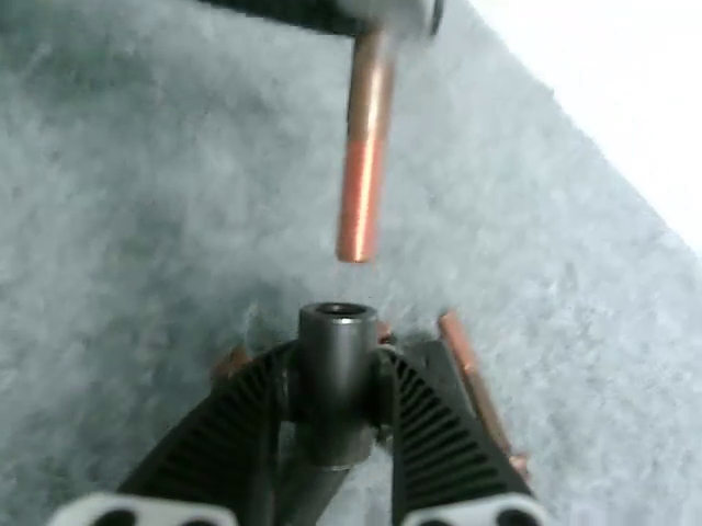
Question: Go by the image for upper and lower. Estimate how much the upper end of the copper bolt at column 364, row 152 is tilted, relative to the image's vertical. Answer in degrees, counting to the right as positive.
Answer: 6

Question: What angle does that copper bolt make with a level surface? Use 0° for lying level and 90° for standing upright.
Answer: 38 deg

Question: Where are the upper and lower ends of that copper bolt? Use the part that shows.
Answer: column 378, row 29 and column 353, row 262

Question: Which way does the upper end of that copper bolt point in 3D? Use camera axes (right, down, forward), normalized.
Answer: x=0.11, y=-0.99, z=-0.05

